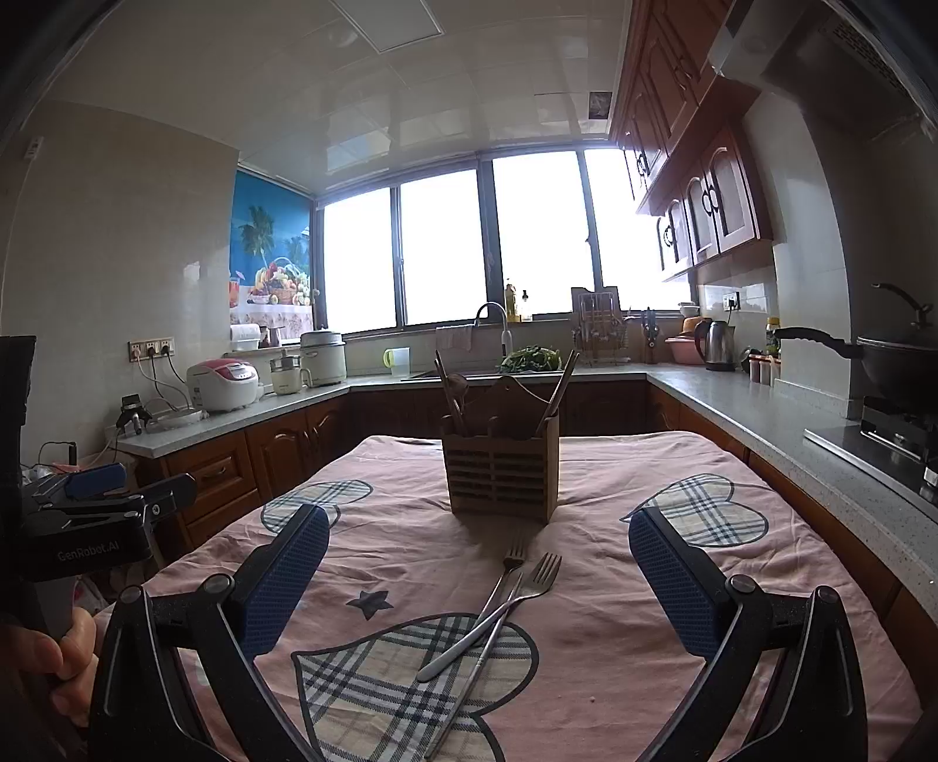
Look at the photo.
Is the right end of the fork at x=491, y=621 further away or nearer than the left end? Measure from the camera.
further away

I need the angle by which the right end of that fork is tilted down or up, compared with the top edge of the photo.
up by 40°

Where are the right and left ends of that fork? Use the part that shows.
x=562, y=557 and x=415, y=678

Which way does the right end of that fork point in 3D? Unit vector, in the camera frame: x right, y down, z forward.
x=0.69, y=-0.16, z=0.71

